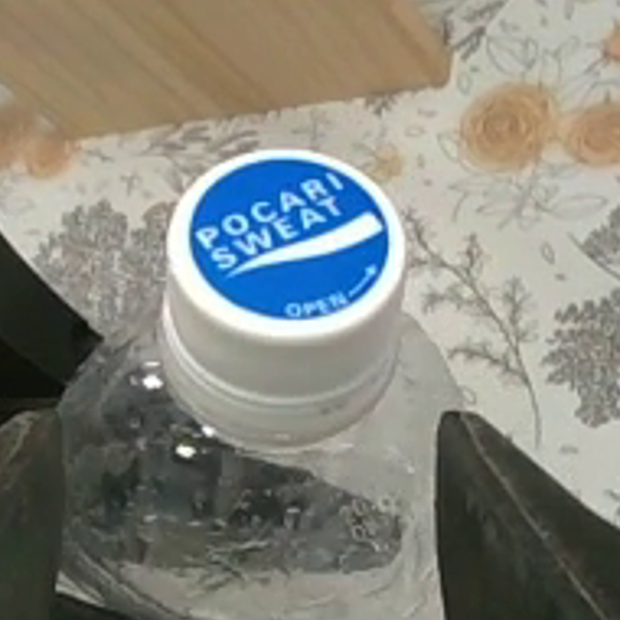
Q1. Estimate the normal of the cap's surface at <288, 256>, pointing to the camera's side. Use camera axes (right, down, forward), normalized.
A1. x=0.04, y=-0.49, z=-0.87

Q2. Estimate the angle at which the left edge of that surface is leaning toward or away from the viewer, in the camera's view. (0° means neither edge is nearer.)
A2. 2° toward.

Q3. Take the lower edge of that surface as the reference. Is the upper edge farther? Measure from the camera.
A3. Yes.

